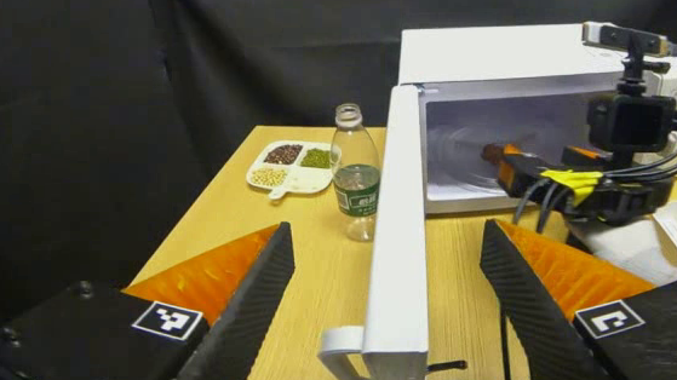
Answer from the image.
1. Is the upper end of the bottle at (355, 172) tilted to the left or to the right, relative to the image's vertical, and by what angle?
6 deg left
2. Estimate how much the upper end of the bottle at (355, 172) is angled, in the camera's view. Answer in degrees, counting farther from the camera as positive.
-28
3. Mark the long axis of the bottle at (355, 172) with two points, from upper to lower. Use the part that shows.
(348, 103) and (363, 240)
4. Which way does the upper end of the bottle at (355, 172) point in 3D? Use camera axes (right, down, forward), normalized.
x=-0.09, y=-0.87, z=-0.49
